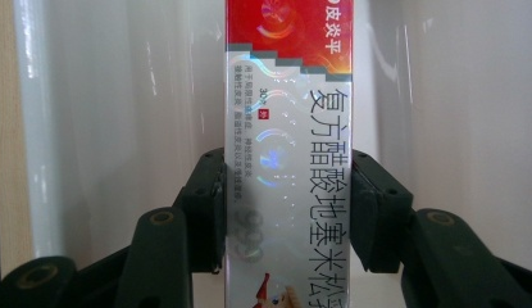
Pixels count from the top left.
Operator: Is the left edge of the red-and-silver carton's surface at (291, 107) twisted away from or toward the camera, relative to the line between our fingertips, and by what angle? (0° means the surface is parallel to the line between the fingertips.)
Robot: away from the camera by 1°
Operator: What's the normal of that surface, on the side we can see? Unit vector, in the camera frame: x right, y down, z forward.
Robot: [0.01, 0.03, -1.00]
